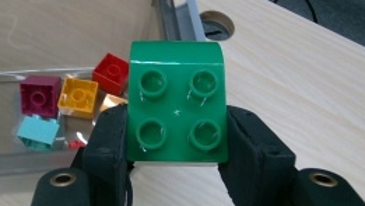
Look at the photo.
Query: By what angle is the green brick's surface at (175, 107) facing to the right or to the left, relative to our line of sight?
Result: Right by 2°.
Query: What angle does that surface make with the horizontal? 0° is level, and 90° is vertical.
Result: 19°.
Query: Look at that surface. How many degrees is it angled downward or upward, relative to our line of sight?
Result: Up by 10°.
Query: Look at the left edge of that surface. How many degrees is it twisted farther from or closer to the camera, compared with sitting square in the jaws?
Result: Farther by 3°.
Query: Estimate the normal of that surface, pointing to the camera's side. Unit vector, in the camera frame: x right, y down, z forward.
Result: [0.06, -0.18, -0.98]
